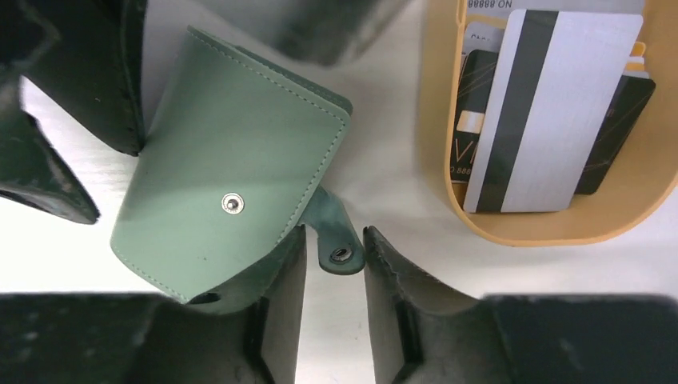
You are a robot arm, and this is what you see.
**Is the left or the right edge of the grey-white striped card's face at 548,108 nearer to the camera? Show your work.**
Normal (right, down, forward): x=0.10, y=0.46, z=-0.88
Result: The left edge

